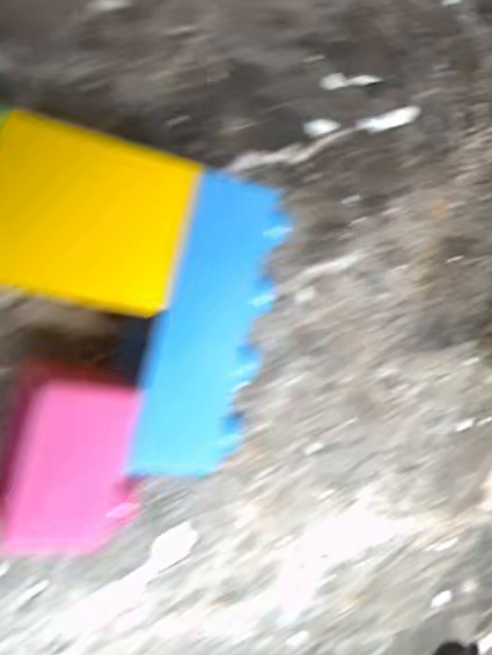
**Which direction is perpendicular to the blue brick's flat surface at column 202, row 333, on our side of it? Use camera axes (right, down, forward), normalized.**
[0.29, 0.13, -0.95]

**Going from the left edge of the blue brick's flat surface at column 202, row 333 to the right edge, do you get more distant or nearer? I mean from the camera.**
more distant

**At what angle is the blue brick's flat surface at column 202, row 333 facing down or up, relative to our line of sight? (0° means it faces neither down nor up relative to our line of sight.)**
down by 8°

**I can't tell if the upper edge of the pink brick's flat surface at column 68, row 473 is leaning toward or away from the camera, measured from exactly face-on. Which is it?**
toward

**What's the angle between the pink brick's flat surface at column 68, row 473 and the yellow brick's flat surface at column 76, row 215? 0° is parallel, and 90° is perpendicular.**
3°

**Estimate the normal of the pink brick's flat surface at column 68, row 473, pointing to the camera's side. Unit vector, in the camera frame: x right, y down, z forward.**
[0.24, 0.13, -0.96]

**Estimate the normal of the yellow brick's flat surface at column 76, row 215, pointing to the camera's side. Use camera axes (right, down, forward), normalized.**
[0.28, 0.14, -0.95]

